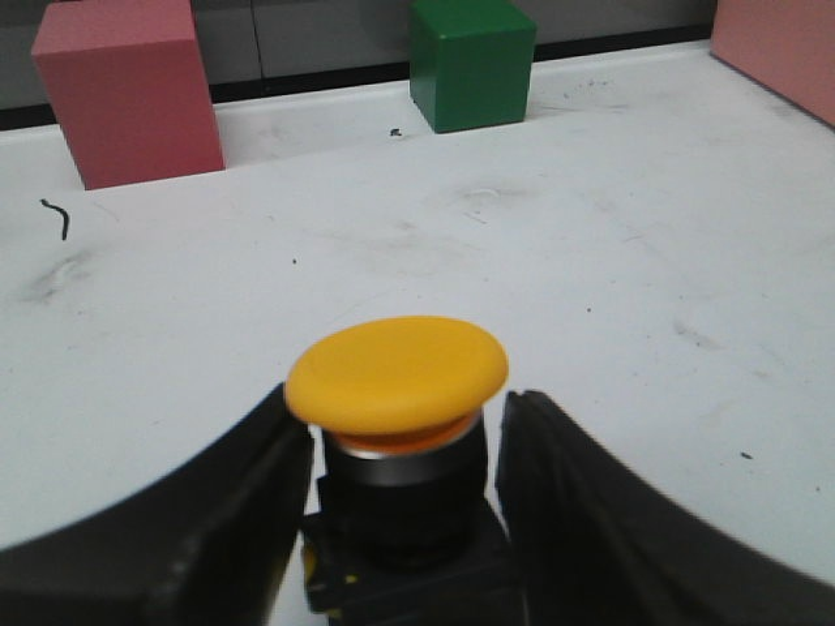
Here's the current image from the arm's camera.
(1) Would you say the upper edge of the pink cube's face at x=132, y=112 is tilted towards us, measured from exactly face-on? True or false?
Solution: true
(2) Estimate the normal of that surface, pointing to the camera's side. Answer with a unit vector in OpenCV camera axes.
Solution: x=0.29, y=0.67, z=-0.68
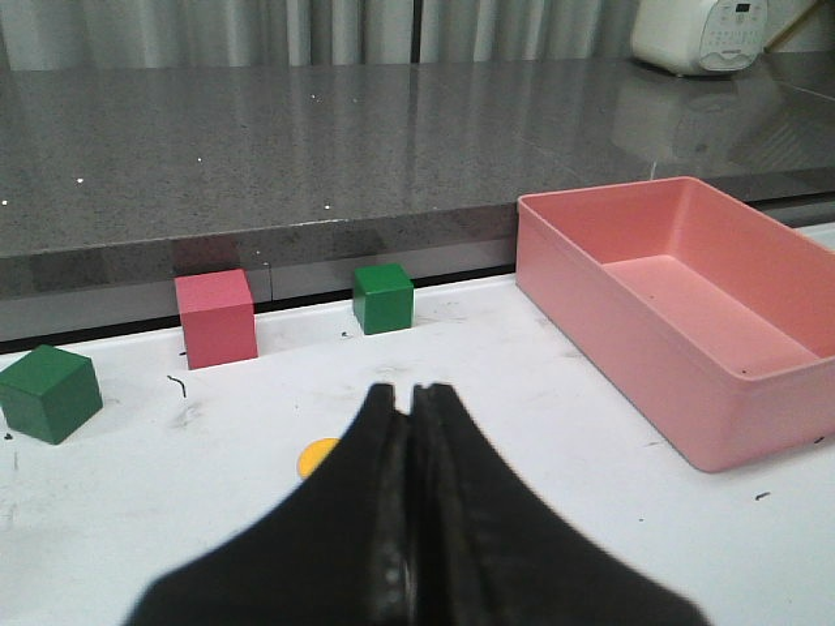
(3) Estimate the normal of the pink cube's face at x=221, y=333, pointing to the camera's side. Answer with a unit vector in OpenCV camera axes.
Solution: x=0.36, y=0.55, z=-0.75
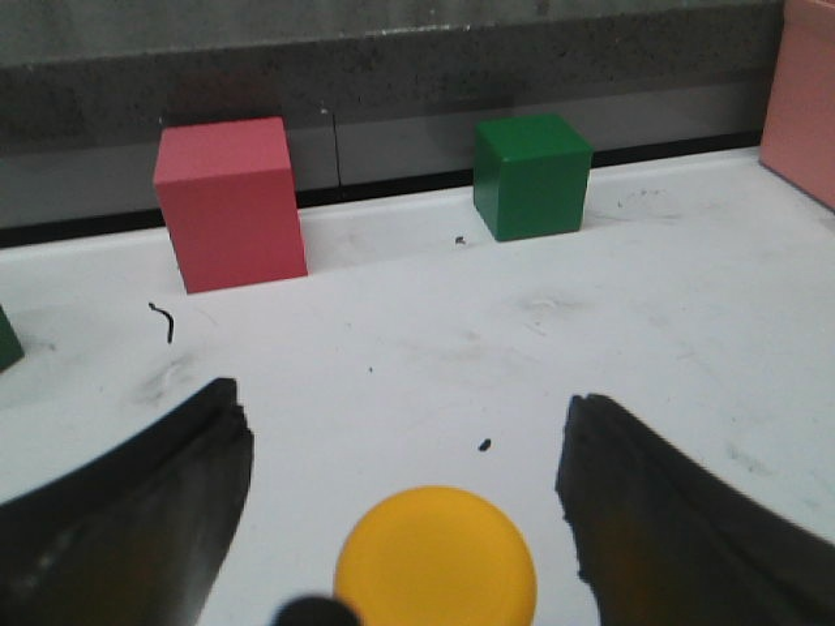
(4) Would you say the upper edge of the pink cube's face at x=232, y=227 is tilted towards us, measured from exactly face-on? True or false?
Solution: true
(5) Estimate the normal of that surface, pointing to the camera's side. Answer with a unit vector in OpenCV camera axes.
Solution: x=0.23, y=0.61, z=-0.76
